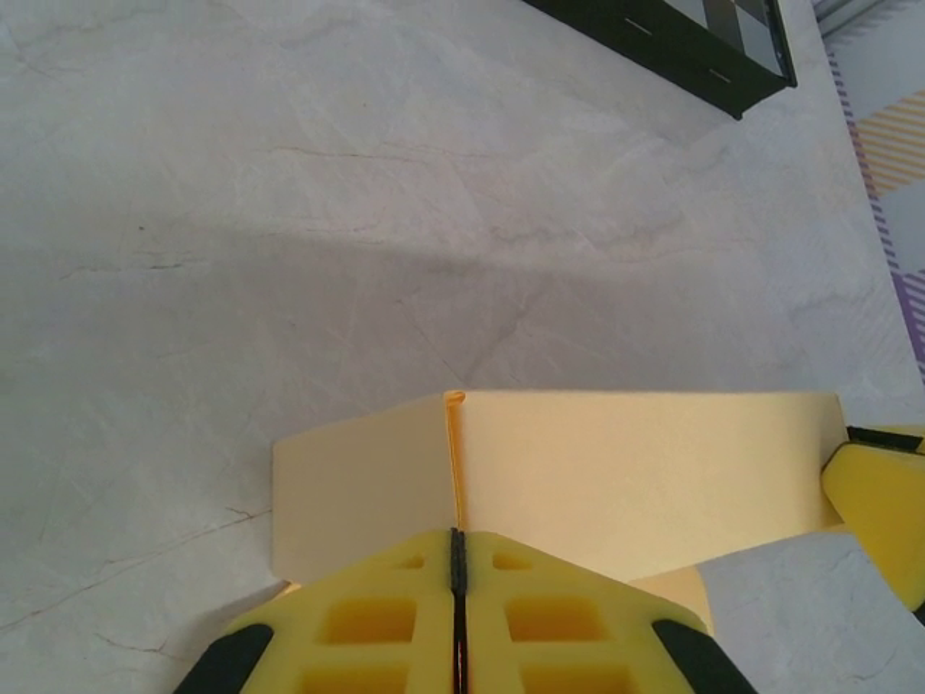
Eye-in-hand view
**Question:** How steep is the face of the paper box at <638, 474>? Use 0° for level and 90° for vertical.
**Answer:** 3°.

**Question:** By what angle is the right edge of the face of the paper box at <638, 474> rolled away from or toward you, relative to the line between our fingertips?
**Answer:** 32° away.

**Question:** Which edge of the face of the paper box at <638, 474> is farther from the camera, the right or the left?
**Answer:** Right.

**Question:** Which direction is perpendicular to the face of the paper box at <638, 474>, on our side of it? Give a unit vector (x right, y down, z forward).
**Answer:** (0.54, -0.20, -0.82)

